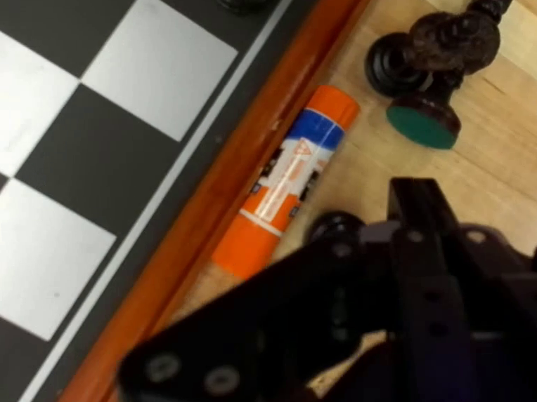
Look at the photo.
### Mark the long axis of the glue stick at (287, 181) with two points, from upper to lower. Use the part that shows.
(341, 91) and (230, 273)

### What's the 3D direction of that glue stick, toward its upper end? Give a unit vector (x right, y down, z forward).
[0.52, -0.86, 0.01]

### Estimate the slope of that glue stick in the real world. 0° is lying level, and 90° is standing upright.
1°.

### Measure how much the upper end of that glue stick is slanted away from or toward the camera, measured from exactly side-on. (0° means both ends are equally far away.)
Away by 4°.

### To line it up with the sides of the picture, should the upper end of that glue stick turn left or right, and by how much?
Turn it left by 31°.

